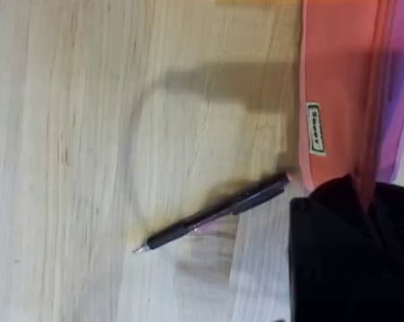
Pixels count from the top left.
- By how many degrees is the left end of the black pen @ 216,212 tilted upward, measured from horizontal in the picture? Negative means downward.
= -24
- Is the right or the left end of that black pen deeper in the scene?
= The left end.
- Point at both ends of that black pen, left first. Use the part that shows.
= 132,250 and 289,179
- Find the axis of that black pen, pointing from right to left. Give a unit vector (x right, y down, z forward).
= x=-0.87, y=0.41, z=0.26
